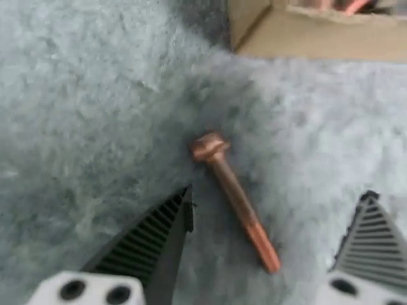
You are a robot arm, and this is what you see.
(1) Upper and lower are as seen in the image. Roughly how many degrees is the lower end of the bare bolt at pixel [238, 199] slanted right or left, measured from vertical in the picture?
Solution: 29 degrees right.
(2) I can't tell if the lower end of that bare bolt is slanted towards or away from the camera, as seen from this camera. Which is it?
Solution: Away from the camera.
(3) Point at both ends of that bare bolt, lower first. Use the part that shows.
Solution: [277, 271] and [202, 136]
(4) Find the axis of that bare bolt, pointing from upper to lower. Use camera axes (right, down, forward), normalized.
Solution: x=0.48, y=0.87, z=0.07
